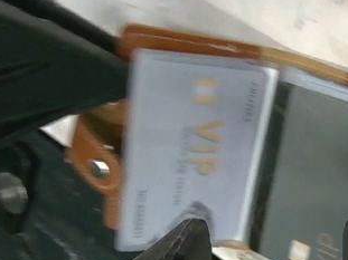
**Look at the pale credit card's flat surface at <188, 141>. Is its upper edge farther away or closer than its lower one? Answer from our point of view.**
closer

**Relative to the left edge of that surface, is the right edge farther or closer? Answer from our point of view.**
farther

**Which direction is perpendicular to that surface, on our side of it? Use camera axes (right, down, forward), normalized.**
(0.22, 0.37, -0.90)

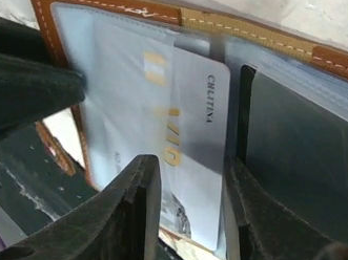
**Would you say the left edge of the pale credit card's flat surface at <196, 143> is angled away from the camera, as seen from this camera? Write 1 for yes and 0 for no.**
1

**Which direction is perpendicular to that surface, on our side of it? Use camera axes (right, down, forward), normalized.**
(-0.64, 0.44, -0.63)

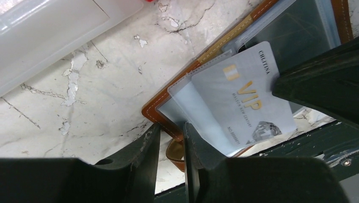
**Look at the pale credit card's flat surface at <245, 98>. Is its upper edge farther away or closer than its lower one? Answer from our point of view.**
closer

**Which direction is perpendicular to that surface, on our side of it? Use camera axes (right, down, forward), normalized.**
(-0.10, 0.57, -0.82)

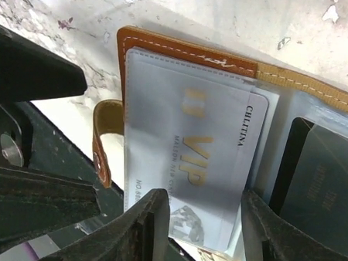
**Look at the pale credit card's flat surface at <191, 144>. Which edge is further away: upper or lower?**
the lower edge

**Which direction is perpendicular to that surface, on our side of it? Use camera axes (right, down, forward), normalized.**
(-0.37, 0.46, -0.81)

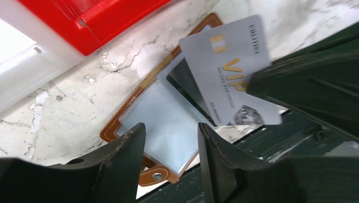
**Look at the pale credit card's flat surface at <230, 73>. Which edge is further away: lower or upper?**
the lower edge

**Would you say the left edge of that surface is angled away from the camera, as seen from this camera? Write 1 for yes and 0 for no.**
1

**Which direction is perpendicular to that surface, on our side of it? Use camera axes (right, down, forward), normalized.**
(-0.37, 0.62, -0.69)

